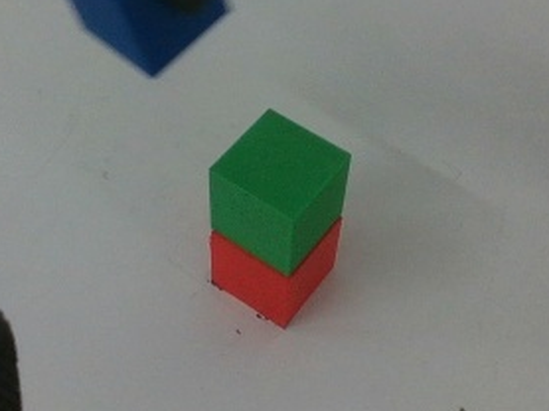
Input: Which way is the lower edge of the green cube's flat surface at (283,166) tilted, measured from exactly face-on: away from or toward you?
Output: Toward
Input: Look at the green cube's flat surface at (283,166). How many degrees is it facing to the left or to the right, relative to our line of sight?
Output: 4° right
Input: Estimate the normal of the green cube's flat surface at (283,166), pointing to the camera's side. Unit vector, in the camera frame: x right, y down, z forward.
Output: (0.05, -0.54, -0.84)
